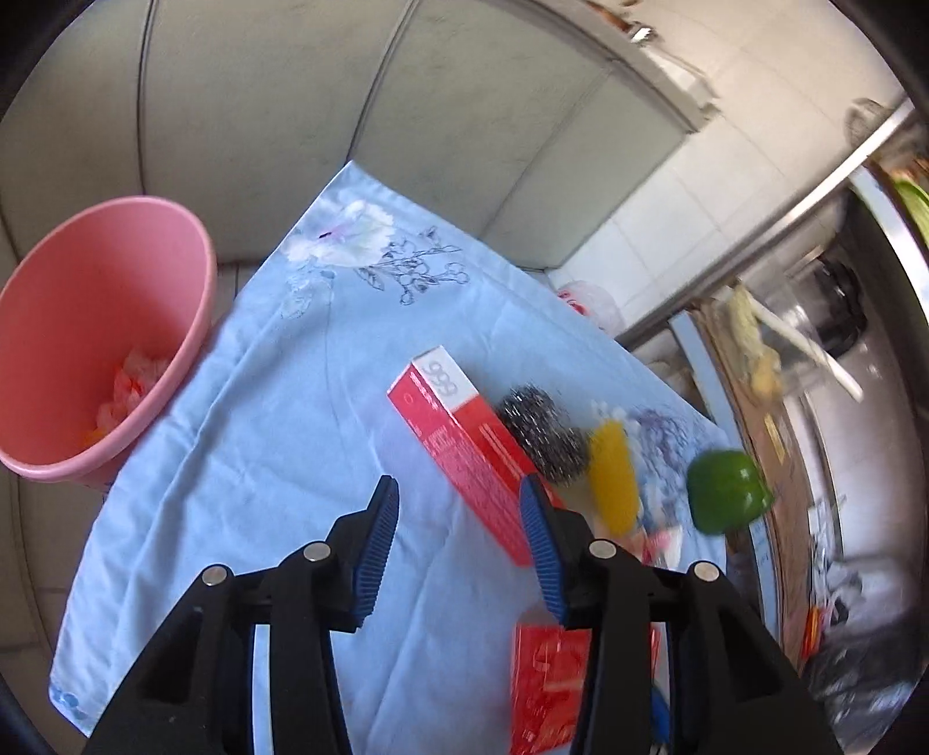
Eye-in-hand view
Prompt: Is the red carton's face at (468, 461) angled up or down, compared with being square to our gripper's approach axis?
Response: Down

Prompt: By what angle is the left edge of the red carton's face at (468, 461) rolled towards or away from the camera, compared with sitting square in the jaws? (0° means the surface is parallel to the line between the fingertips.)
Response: Away from the camera by 39 deg

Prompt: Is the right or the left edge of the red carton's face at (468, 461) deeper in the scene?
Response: The left edge

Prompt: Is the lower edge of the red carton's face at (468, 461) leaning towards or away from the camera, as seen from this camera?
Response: Away from the camera

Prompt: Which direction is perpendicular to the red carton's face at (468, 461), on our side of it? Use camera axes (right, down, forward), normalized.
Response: [-0.61, 0.39, -0.69]

